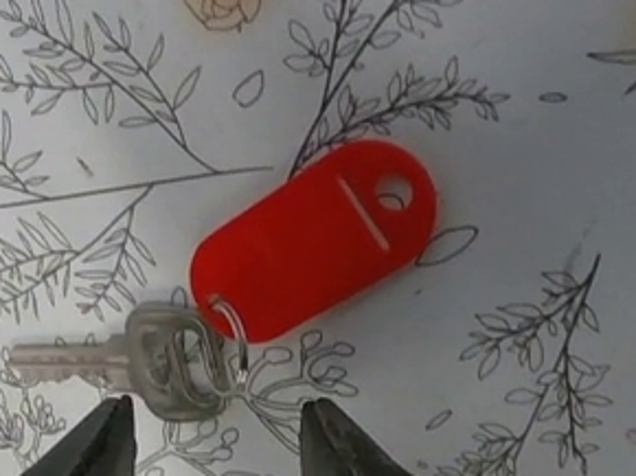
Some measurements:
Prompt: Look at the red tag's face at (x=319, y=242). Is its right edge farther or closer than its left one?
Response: closer

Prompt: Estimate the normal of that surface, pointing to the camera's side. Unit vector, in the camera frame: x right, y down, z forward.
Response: (-0.31, 0.21, -0.93)

